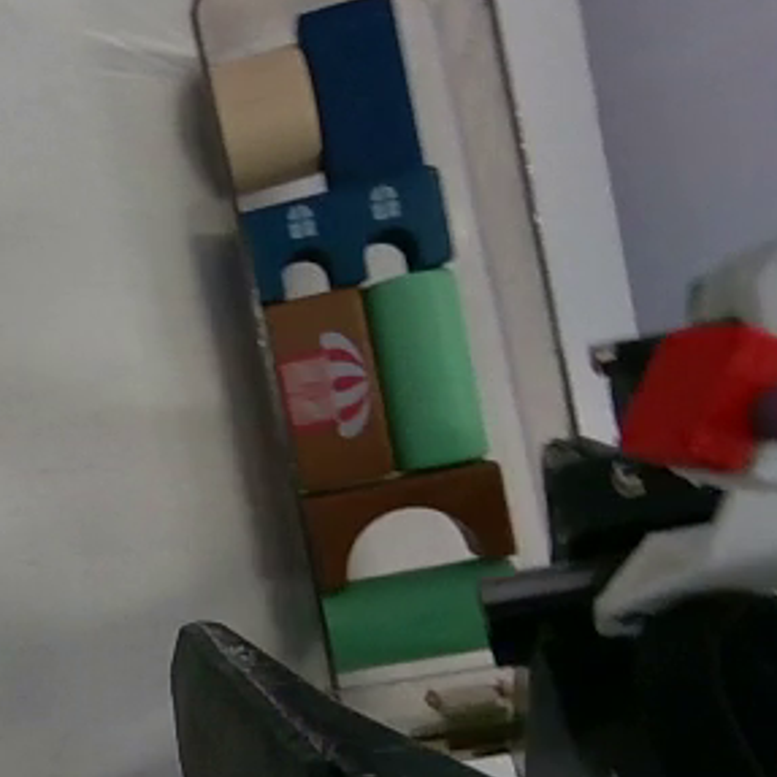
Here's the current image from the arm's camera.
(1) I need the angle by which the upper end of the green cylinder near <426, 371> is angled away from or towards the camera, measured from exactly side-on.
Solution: 0 degrees
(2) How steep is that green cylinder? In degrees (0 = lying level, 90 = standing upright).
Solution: 1 degree
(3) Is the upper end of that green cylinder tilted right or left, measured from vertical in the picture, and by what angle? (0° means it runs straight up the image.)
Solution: 10 degrees left
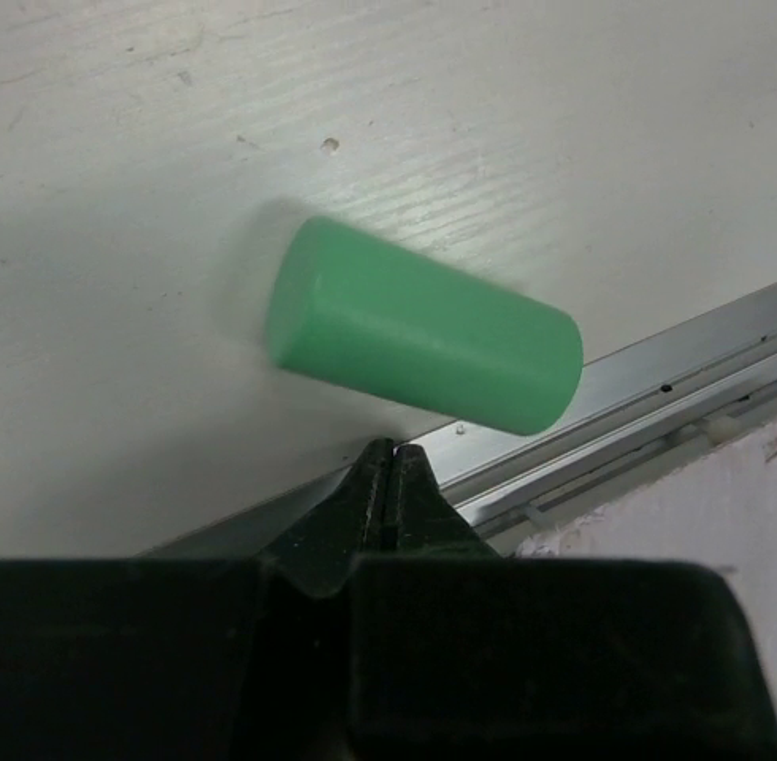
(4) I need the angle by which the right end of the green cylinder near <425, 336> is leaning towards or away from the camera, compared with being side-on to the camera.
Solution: 23 degrees away from the camera
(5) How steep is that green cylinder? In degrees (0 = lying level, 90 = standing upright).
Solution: 3 degrees
